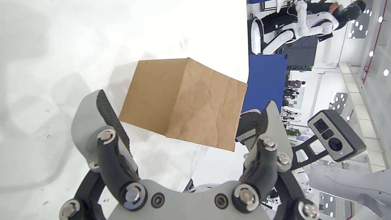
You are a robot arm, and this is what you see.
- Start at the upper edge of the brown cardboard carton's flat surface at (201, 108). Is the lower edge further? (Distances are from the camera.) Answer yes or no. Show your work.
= Normal (right, down, forward): (0.53, 0.13, -0.84)
Result: yes
